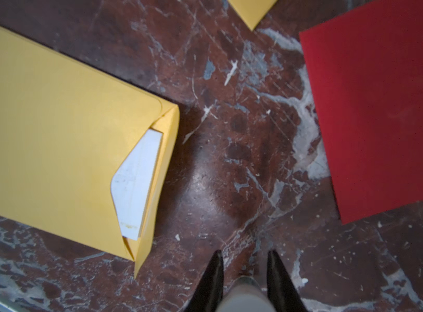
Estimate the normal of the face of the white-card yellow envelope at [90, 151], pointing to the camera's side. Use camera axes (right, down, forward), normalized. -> [-0.21, 0.28, -0.94]
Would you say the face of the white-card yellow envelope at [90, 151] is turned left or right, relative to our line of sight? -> left
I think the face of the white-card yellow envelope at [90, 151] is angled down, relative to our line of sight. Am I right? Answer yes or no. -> yes
